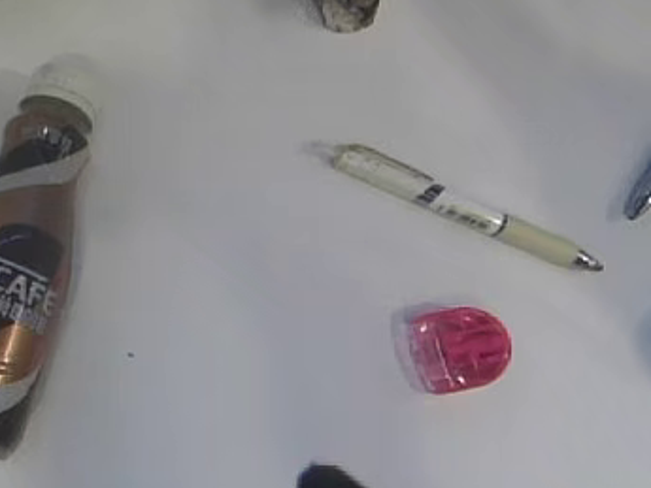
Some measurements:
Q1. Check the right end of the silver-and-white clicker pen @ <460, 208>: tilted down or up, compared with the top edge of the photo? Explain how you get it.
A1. Ends: right <600, 272>; left <333, 150>
Result: down

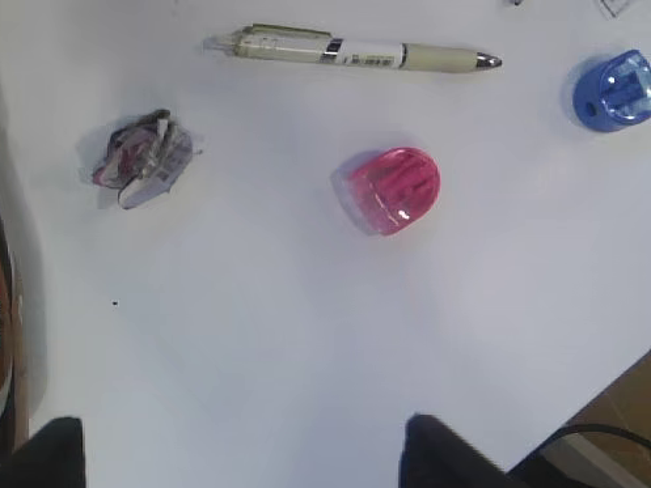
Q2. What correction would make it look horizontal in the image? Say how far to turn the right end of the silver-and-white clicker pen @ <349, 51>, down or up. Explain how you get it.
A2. Ends: right <500, 67>; left <208, 36>
Result: turn it 6° up

